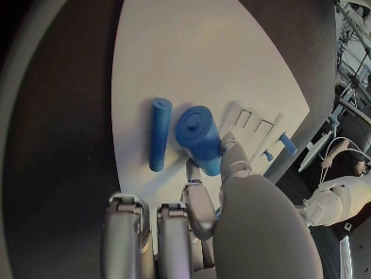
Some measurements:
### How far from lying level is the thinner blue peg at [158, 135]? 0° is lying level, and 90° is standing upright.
1°

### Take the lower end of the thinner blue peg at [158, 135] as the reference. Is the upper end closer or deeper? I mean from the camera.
closer

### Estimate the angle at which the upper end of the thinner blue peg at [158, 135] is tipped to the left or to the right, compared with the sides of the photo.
right by 5°

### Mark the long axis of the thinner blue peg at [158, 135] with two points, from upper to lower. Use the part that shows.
[162, 98] and [156, 171]

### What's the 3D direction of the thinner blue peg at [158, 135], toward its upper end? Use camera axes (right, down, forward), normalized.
x=0.22, y=-0.81, z=-0.54

